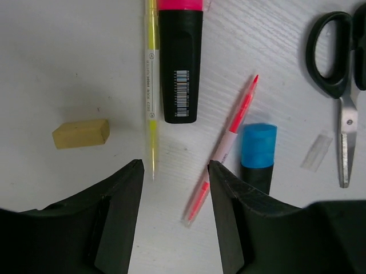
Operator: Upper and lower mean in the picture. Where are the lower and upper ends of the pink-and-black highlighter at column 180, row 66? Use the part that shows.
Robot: column 180, row 123 and column 180, row 0
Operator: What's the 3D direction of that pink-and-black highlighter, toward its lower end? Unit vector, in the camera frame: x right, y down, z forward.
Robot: [0.00, 0.91, 0.42]
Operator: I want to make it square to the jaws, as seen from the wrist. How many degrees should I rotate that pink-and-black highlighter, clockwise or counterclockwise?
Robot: Turn it 1° CCW.
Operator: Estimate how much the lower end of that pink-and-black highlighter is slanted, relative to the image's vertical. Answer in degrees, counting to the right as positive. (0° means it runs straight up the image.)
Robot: 0
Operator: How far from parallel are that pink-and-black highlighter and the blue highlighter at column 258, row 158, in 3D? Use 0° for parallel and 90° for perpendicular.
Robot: 7°.
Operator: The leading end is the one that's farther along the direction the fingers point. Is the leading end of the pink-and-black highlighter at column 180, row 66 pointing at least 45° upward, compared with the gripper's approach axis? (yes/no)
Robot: Yes.
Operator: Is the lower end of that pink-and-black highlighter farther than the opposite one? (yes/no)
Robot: Yes.
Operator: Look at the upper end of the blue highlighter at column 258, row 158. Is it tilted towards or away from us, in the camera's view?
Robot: Towards.
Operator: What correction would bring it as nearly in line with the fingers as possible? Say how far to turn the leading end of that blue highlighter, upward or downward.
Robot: Turn it 61° down.
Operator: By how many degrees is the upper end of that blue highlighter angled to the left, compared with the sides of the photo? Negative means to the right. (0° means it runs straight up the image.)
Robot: -1
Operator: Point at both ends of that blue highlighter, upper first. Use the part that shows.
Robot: column 258, row 123 and column 257, row 193
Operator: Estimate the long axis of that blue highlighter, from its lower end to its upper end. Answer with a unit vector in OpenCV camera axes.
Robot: [-0.11, -0.93, -0.36]
